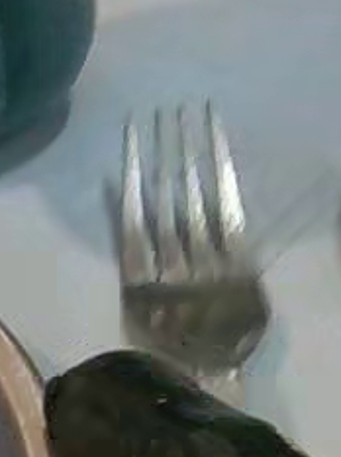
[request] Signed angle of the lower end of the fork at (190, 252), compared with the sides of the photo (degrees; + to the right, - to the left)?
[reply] 4
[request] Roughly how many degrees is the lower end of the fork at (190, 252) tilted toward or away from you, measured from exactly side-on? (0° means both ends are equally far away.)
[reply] toward by 52°
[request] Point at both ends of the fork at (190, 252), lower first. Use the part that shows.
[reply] (200, 396) and (179, 106)
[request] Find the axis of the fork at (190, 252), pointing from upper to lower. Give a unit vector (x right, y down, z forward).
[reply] (0.04, 0.61, -0.79)
